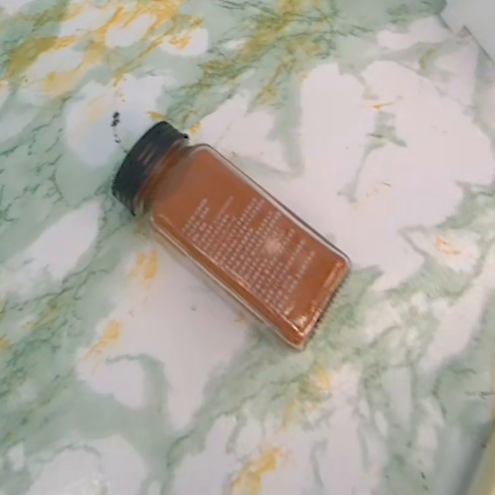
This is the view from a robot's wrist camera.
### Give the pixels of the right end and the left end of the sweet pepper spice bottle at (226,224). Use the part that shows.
(325,313) and (136,142)

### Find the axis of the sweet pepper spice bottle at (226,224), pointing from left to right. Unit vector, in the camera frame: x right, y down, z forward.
(0.78, 0.62, -0.11)

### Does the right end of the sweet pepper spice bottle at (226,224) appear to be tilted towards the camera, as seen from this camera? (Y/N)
Y

